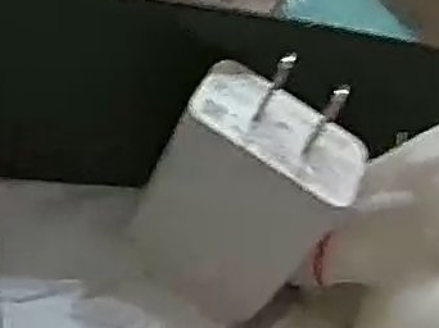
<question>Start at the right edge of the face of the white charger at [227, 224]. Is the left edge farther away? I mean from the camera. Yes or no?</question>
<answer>Yes.</answer>
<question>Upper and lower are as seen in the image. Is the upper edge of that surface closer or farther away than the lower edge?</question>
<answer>Closer.</answer>
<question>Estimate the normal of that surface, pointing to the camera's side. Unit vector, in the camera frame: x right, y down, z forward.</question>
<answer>(-0.29, 0.58, -0.76)</answer>
